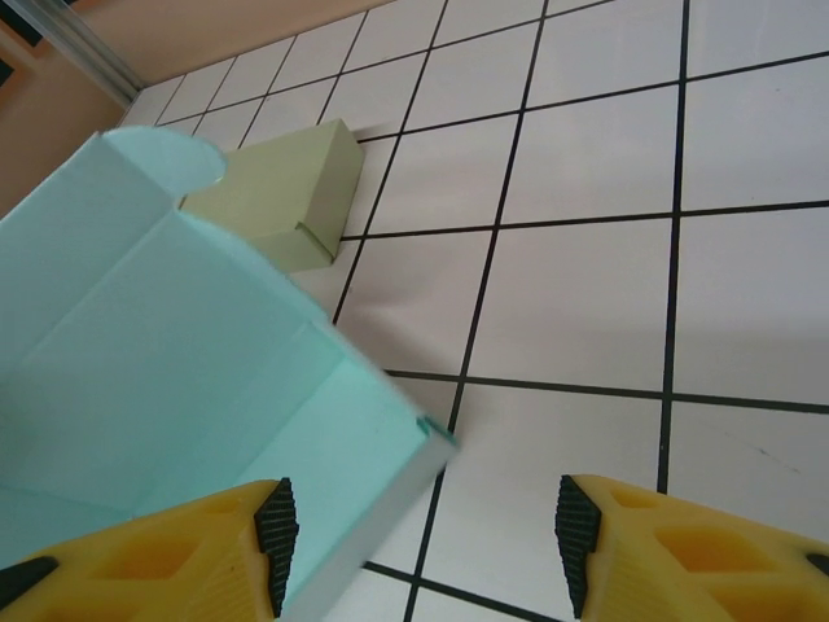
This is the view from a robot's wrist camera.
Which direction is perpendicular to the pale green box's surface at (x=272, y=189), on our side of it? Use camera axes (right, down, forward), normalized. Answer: x=-0.43, y=-0.47, z=-0.77
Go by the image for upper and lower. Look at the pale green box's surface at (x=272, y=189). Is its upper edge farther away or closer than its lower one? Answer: farther away
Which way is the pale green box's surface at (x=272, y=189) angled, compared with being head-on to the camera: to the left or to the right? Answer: left
